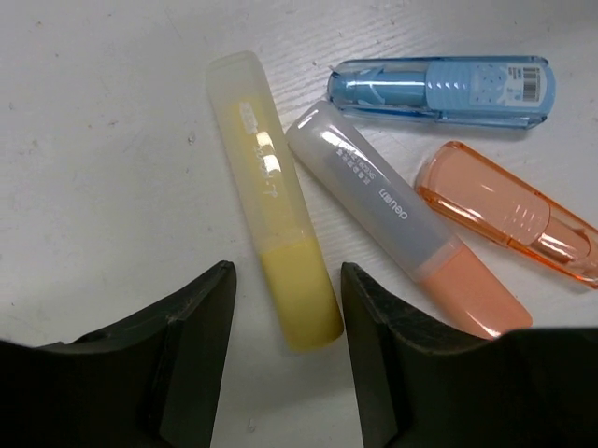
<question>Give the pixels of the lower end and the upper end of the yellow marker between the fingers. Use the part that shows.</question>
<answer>(315, 349) and (229, 55)</answer>
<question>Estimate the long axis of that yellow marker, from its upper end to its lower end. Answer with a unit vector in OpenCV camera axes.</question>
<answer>(0.28, 0.95, -0.12)</answer>
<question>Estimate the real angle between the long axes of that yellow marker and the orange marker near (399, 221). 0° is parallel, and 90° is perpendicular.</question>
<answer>25°</answer>
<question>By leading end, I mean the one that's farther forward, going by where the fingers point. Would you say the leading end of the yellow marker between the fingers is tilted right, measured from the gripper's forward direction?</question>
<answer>No</answer>
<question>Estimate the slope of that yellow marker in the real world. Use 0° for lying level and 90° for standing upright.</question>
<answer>6°</answer>
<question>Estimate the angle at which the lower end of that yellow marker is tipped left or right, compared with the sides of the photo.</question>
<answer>16° right</answer>
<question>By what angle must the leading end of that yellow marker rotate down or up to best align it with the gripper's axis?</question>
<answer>Turn it 33° down</answer>
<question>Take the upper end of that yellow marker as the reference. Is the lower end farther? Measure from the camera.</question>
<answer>No</answer>
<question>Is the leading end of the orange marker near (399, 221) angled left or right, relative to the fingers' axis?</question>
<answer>Left</answer>
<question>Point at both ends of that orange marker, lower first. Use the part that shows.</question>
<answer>(511, 340) and (300, 116)</answer>
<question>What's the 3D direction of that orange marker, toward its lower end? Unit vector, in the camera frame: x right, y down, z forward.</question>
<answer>(0.66, 0.74, -0.13)</answer>
